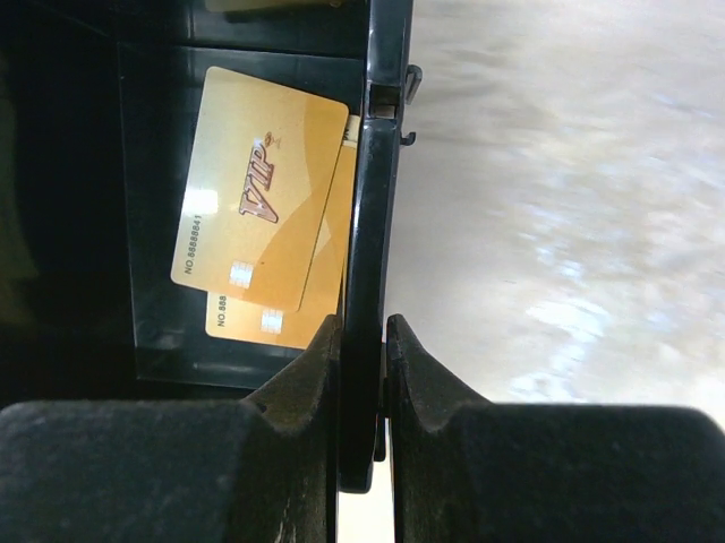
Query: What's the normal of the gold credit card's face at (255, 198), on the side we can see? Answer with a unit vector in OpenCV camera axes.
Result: [-0.04, 0.23, -0.97]
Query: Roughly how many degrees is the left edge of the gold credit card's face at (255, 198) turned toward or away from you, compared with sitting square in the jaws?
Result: 1° away from me.
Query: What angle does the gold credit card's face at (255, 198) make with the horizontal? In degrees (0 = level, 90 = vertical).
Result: 3°.
